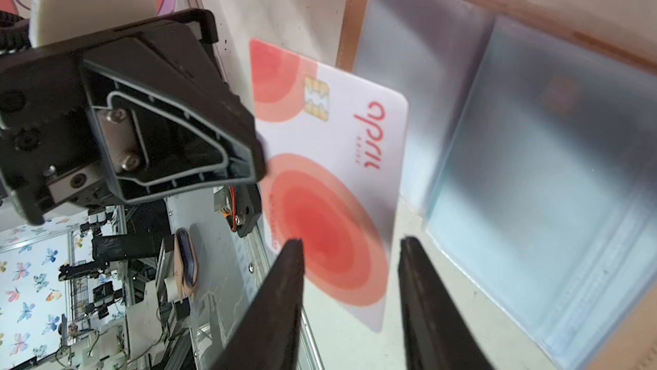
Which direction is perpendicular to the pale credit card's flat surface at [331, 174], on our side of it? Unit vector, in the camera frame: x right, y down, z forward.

(-0.63, 0.51, -0.59)

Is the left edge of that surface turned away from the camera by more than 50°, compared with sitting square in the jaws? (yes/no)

no

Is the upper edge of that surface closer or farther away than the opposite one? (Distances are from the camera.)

closer

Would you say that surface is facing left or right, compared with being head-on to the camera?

left

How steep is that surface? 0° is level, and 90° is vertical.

20°

